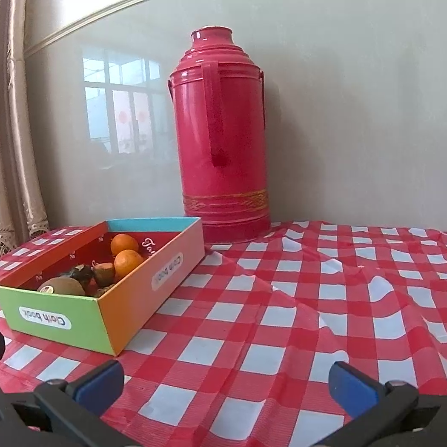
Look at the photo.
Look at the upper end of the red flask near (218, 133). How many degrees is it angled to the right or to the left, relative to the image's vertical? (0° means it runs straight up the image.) 3° to the left
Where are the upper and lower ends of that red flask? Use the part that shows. (213, 26) and (223, 243)
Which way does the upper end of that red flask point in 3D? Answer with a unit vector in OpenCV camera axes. (-0.04, -0.96, -0.28)
